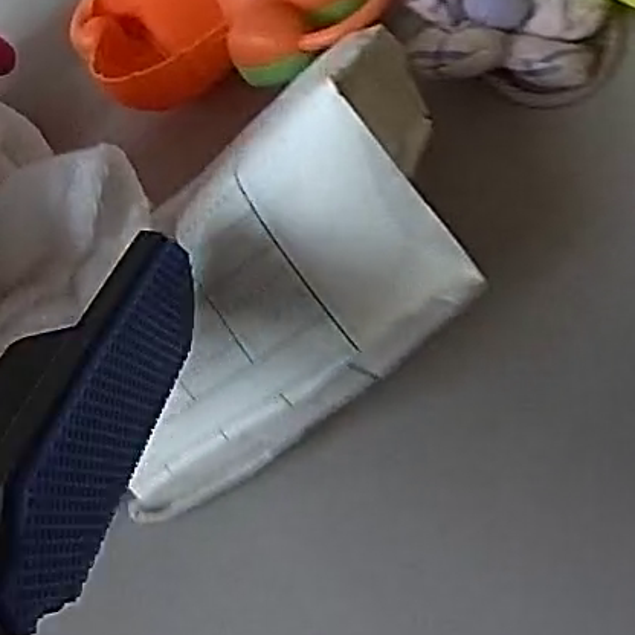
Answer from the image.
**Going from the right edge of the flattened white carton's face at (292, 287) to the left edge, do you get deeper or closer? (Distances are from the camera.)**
deeper

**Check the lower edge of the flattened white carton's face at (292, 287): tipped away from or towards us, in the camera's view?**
away

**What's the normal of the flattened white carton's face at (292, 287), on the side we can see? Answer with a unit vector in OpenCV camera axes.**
x=-0.35, y=0.27, z=-0.90

